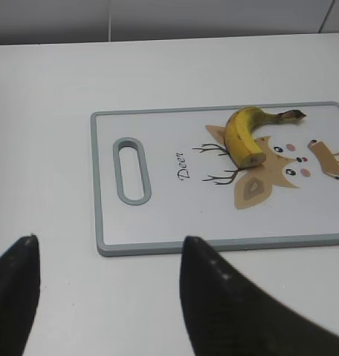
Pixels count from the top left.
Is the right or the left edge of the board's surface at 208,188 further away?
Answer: Right
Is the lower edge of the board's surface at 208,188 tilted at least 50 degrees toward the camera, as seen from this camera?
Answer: No
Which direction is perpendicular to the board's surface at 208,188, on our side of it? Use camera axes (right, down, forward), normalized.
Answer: (0.12, -0.64, -0.76)
